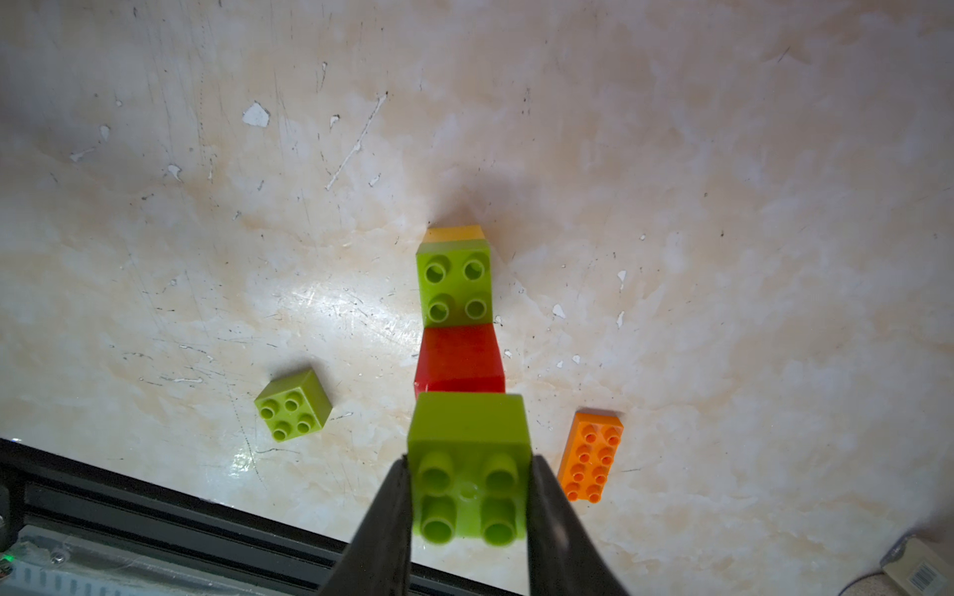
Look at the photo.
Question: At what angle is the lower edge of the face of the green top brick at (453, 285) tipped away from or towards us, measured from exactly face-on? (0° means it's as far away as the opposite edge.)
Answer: 15 degrees away

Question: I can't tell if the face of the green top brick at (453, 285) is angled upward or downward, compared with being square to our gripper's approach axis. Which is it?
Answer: up

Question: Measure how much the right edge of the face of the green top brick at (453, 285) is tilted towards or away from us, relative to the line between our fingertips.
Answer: 1 degree away

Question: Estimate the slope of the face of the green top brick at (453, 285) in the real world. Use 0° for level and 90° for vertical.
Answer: 4 degrees

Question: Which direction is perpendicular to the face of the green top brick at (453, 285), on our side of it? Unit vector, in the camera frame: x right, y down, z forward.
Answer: (0.04, 0.29, -0.96)

